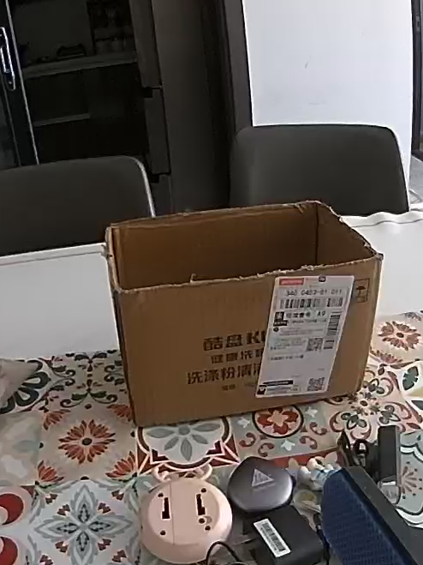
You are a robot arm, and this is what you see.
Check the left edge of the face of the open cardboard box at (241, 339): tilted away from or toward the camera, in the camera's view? toward
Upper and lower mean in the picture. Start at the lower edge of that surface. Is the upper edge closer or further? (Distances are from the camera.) closer
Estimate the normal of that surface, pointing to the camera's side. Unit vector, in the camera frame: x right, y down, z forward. (0.18, 0.46, -0.87)
